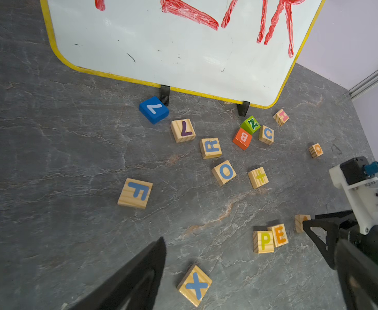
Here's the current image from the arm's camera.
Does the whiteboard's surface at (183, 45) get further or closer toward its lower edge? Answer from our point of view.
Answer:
Further
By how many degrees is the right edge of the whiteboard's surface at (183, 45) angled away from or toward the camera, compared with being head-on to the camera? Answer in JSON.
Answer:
{"direction": "away", "degrees": 6}
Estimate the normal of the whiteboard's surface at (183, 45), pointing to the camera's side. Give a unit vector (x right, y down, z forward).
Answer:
(0.15, 0.67, -0.73)
